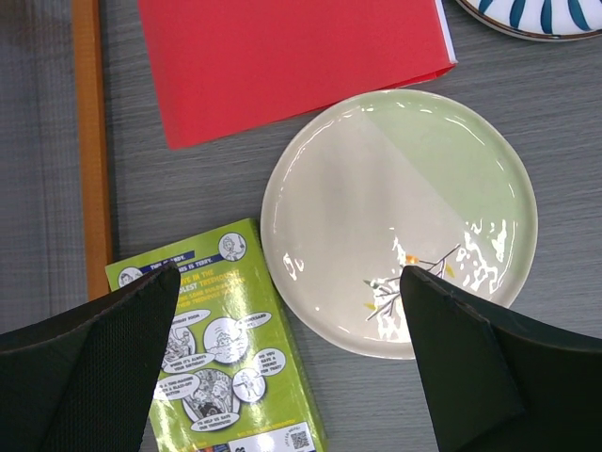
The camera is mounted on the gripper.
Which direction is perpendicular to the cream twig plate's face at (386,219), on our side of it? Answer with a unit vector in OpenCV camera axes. (-0.11, 0.00, -0.99)
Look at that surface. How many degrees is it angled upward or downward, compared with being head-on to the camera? 1° upward.
